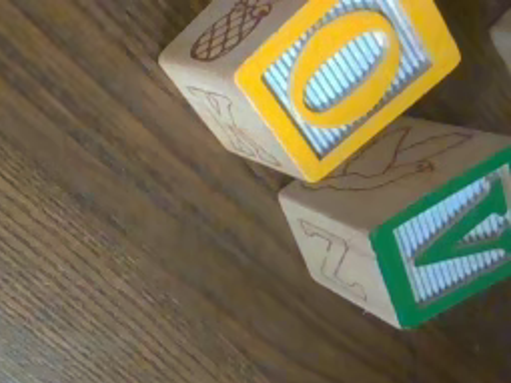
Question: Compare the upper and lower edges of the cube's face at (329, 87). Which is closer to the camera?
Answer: Upper

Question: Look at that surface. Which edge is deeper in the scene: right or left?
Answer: Right

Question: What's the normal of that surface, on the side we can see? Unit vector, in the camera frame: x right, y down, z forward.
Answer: (0.50, 0.28, -0.82)

